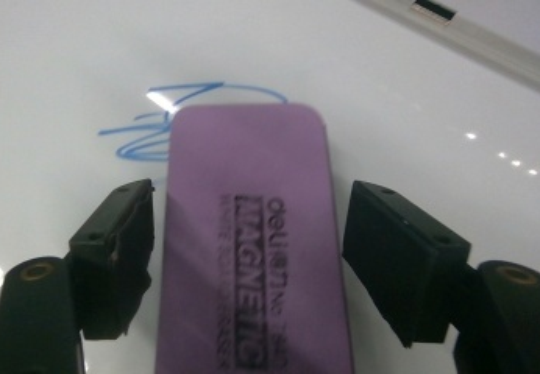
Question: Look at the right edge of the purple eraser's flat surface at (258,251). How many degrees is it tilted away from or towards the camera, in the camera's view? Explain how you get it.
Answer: Normal (right, down, forward): [0.12, -0.31, -0.94]
Result: Away by 5 degrees

